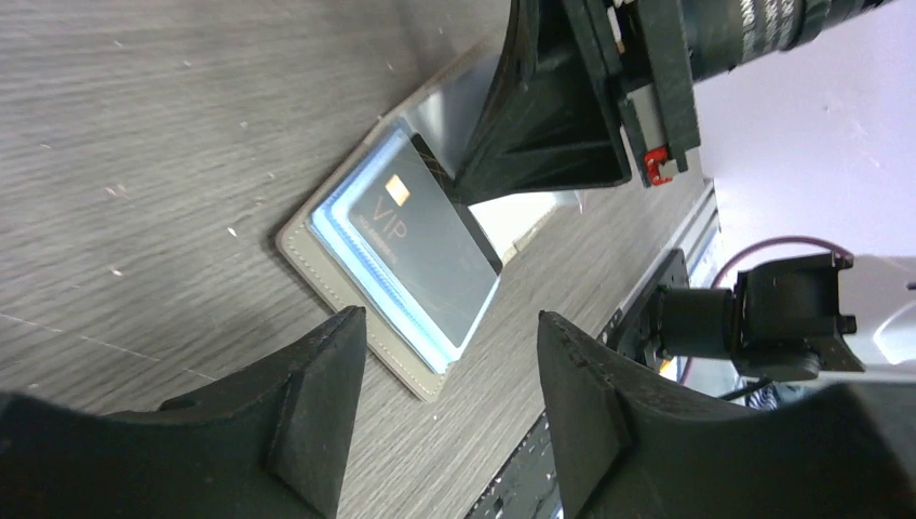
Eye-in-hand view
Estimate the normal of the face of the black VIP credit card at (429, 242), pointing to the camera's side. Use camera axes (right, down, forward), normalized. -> (0.73, -0.11, -0.67)
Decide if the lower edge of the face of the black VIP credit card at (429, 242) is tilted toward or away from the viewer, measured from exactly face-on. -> Toward
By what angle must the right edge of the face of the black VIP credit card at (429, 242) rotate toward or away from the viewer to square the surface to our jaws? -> Turn it 47 deg toward the viewer
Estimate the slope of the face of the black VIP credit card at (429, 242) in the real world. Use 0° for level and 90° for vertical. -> 4 deg
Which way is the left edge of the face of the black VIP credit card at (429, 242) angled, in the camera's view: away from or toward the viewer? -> Toward
